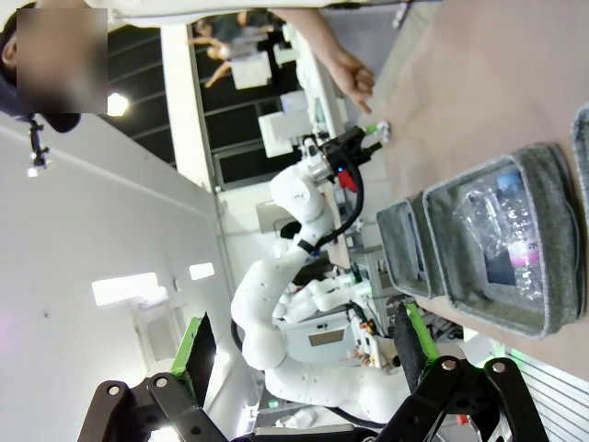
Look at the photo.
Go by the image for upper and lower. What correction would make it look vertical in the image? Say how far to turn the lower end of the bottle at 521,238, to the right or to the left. turn it to the left by 11°
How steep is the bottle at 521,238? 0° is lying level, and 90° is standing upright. 5°
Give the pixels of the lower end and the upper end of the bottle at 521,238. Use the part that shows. 531,303 and 505,173
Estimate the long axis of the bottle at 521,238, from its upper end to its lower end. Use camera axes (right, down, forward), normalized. [0.14, 0.97, -0.22]
